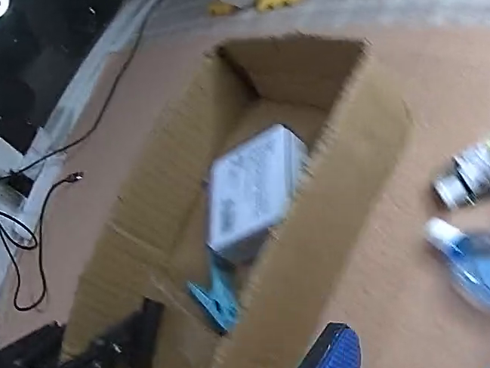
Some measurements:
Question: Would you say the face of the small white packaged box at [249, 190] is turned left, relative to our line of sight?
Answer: Yes.

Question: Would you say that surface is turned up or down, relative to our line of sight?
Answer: Up.

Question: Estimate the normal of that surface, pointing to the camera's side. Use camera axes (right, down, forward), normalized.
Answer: [-0.70, -0.39, -0.60]

